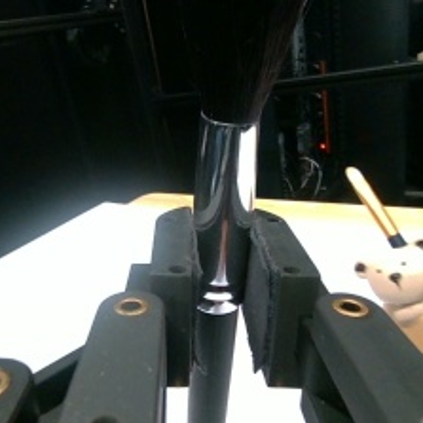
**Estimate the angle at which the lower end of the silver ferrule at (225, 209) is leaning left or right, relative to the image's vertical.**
Left by 2 deg.

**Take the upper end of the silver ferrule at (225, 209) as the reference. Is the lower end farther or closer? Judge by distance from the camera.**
Farther.

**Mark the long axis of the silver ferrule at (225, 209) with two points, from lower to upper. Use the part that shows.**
(222, 300) and (228, 117)

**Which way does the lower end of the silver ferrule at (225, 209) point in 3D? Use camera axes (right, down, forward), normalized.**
(-0.02, 0.94, 0.34)

